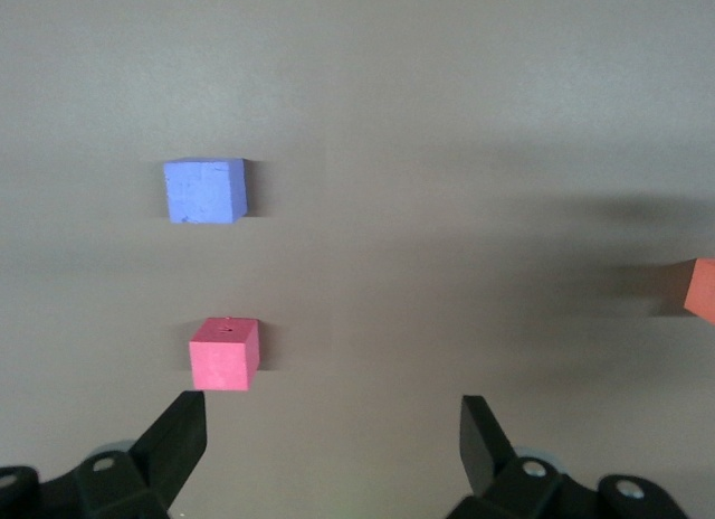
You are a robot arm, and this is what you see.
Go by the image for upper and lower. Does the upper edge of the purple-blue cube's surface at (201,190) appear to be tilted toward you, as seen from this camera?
Yes.
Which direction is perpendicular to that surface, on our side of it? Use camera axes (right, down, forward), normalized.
x=0.02, y=0.30, z=-0.95
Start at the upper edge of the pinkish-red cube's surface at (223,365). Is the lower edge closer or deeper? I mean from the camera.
Deeper.
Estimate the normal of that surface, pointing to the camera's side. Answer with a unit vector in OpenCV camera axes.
x=-0.02, y=0.31, z=-0.95
